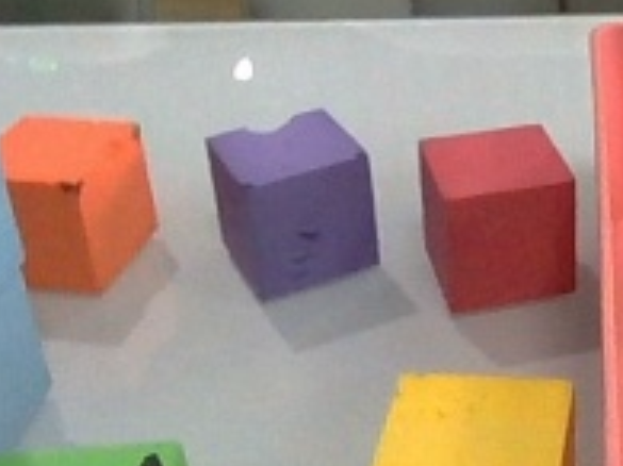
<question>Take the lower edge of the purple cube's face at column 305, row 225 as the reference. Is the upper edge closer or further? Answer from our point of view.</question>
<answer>Closer.</answer>
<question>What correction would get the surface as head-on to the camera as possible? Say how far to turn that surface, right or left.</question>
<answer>Turn it left by 23 degrees.</answer>
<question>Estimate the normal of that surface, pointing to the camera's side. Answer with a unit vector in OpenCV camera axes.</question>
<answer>x=0.35, y=0.49, z=-0.80</answer>
